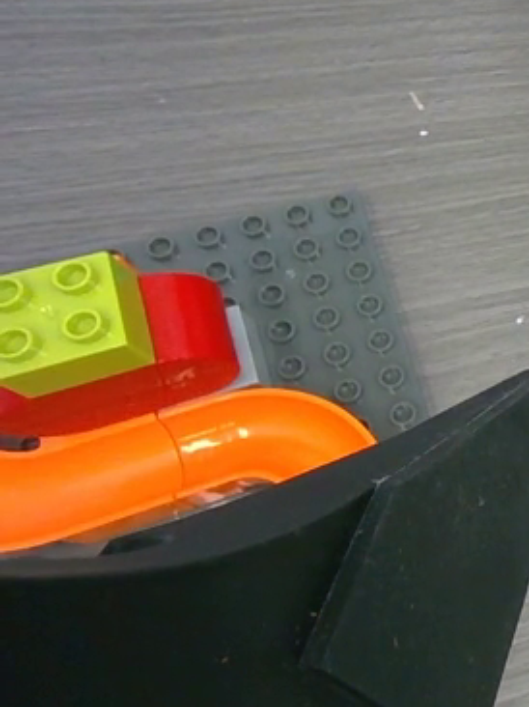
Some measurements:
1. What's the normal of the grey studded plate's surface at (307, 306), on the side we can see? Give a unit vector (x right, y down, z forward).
[-0.28, -0.34, -0.90]
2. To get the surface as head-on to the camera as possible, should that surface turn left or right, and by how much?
Turn it 15° right.
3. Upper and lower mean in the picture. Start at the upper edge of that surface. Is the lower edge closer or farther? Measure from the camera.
Closer.
